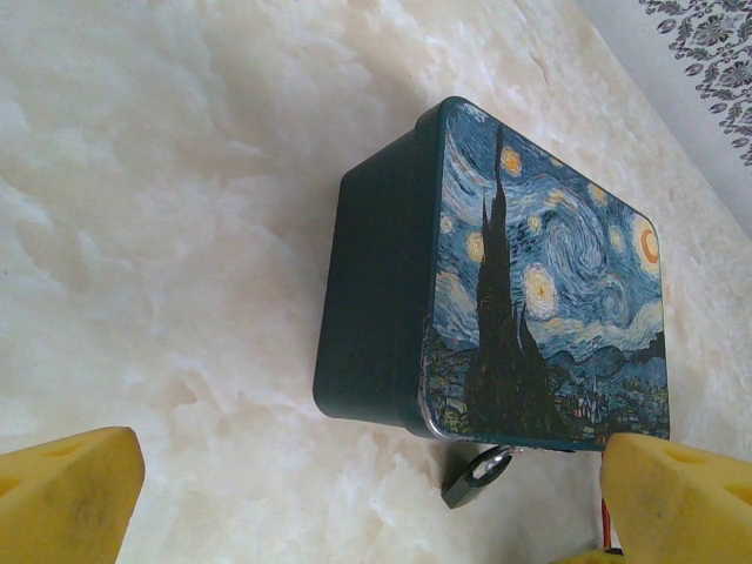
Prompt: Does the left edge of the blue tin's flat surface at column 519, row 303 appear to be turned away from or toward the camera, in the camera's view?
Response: Toward the camera.

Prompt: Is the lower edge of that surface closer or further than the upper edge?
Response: Closer.

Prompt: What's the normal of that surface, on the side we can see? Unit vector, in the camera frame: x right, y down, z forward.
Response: x=0.58, y=-0.16, z=-0.80

